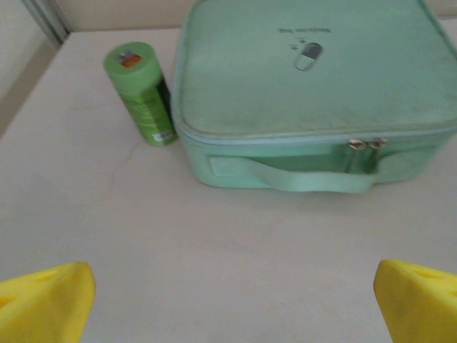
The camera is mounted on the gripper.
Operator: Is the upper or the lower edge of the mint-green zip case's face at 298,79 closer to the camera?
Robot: The lower edge
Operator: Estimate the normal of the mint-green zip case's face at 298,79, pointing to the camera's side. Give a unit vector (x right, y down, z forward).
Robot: [-0.11, -0.51, -0.85]
